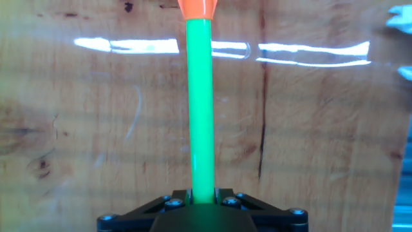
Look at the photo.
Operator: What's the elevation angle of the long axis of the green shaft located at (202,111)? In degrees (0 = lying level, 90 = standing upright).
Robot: 4 degrees.
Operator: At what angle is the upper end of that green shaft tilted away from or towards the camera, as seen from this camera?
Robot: 5 degrees towards the camera.
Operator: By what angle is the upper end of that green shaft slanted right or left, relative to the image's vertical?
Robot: 2 degrees left.
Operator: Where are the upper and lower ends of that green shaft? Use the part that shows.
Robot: (199,19) and (204,203)
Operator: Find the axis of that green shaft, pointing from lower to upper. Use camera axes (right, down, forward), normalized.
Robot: x=-0.03, y=-0.99, z=-0.10
